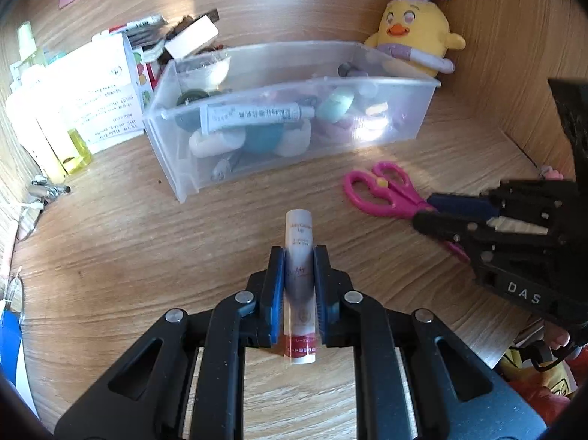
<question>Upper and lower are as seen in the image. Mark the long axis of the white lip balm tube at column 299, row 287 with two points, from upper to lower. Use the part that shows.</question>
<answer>column 300, row 209 and column 298, row 363</answer>
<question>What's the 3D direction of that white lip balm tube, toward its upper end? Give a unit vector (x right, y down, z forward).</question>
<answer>x=0.02, y=-0.94, z=0.35</answer>
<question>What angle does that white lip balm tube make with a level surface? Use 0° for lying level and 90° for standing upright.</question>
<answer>15 degrees</answer>
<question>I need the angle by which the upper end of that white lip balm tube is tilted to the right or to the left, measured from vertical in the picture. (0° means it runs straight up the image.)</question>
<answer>To the right by 1 degree</answer>
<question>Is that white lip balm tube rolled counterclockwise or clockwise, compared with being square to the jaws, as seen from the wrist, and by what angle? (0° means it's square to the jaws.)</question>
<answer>Clockwise by 1 degree</answer>
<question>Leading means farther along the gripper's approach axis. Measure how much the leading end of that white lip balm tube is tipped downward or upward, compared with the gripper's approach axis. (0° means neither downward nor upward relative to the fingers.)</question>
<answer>Upward by 48 degrees</answer>
